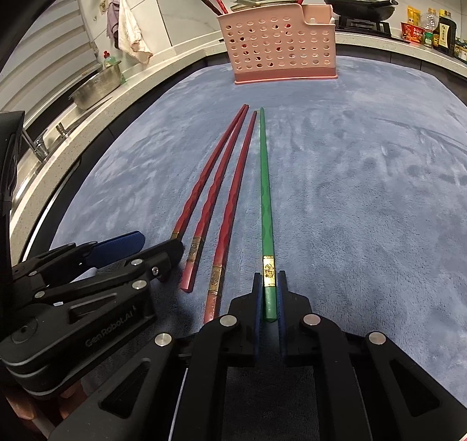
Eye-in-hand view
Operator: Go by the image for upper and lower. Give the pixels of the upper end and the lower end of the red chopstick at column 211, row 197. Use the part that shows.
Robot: column 247, row 106 and column 185, row 292
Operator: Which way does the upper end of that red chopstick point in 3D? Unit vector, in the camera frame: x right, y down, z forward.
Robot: [0.19, -0.83, 0.53]
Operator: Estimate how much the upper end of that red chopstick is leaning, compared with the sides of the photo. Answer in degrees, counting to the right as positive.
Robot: 18
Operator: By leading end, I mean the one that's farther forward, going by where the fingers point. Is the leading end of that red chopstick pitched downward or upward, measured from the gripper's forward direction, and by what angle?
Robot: 44 deg upward.
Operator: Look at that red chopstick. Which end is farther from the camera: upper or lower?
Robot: The upper end.
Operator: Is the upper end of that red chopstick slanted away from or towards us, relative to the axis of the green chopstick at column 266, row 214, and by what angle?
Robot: 4 deg towards us.
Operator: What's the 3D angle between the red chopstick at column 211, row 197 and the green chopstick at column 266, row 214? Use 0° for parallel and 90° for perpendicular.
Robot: 8 deg.
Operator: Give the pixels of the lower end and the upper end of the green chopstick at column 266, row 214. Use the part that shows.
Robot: column 271, row 321 and column 262, row 107
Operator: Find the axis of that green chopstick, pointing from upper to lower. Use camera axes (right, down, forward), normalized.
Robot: [-0.05, 0.82, -0.57]
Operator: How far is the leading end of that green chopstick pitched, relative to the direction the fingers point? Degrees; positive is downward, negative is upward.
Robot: -43
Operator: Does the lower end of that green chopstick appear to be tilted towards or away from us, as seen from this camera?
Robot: Towards us.
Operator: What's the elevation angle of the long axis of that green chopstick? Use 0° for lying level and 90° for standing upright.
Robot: 1 deg.
